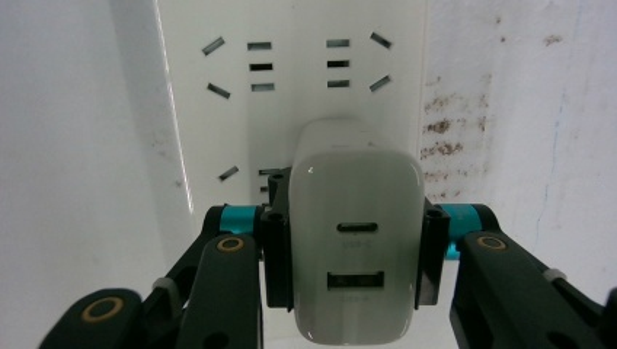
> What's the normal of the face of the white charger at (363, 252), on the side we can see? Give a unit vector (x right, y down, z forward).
(0.04, 0.27, -0.96)
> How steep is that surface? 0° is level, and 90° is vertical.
4 deg.
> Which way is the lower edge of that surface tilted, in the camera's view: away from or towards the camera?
Away from the camera.
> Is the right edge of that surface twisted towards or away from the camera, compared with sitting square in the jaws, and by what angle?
Away from the camera by 2 deg.
